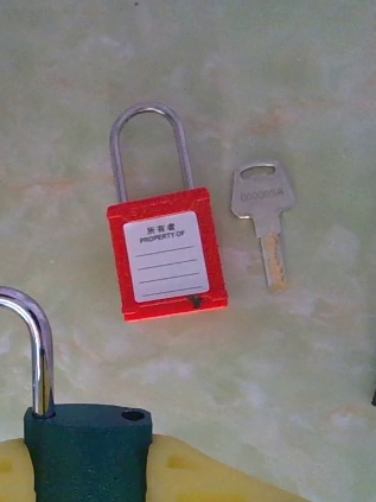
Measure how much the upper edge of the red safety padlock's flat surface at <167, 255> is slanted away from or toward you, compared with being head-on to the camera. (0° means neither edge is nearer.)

7° away

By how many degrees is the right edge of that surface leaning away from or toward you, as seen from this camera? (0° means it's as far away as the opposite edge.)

2° toward

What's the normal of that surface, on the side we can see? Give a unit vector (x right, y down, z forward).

[0.00, -0.13, -0.99]

